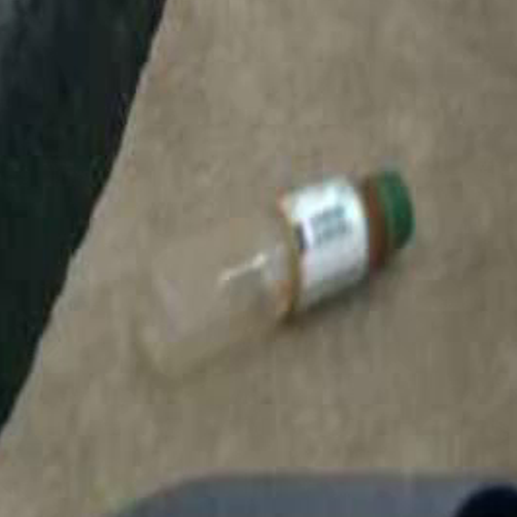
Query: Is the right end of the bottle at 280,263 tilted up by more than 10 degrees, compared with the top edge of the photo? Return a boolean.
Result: true
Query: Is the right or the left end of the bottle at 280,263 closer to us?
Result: left
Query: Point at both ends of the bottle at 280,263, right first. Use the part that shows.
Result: 411,201 and 138,331
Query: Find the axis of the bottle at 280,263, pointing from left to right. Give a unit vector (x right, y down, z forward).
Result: [0.90, -0.28, 0.32]
